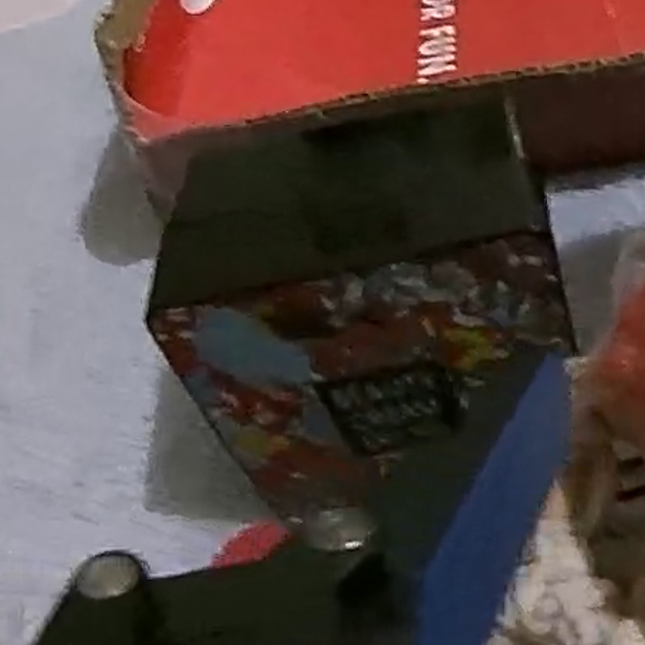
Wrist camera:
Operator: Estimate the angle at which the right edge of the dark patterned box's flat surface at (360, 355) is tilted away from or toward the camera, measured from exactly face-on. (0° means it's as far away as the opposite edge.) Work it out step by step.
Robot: Normal (right, down, forward): [-0.03, 0.70, -0.71]
Result: 0 degrees.
